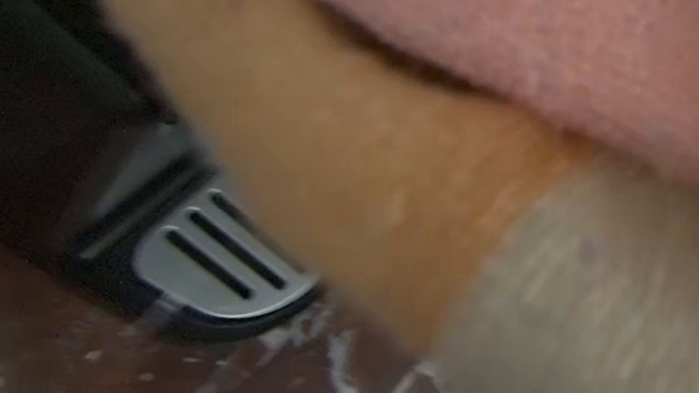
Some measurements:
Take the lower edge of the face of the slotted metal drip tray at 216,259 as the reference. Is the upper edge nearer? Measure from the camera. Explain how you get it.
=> Normal (right, down, forward): (0.31, -0.19, -0.93)
Result: No.
